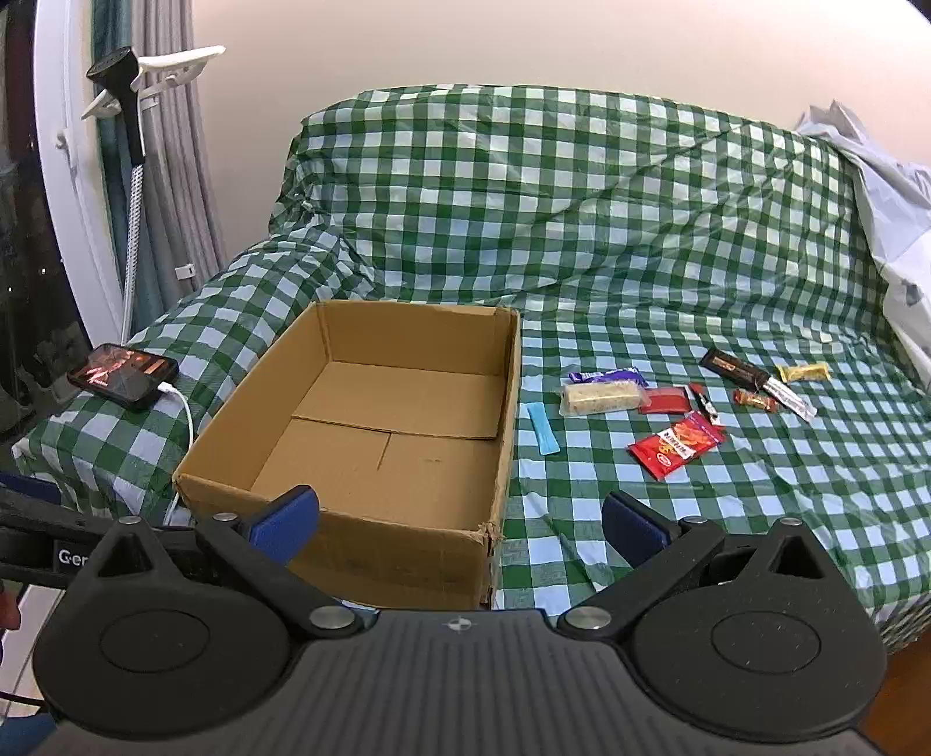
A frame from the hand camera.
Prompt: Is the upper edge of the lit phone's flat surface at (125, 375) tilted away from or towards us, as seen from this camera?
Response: away

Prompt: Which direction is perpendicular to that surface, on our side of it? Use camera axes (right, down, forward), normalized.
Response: [0.10, -0.81, -0.58]

